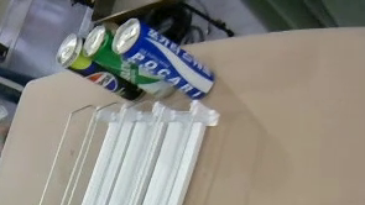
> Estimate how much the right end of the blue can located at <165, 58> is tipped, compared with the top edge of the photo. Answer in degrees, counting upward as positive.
-35
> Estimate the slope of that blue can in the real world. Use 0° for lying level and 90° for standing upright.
88 degrees
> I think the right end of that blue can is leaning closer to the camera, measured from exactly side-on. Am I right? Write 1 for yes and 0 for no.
0
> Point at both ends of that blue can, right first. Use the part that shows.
<209, 91> and <119, 28>
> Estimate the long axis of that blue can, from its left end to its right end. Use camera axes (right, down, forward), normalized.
[0.68, 0.46, 0.56]
